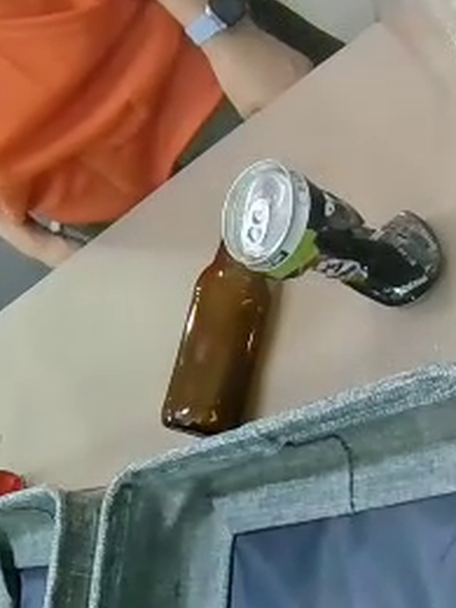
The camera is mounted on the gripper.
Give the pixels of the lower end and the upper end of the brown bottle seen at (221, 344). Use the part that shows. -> (197, 436) and (244, 252)
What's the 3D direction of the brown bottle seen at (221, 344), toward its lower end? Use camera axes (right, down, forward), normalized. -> [-0.25, 0.94, -0.23]
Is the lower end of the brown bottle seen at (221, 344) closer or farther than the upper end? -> Closer
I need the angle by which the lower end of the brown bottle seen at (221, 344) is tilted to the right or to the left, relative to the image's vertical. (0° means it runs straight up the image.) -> 15° to the left
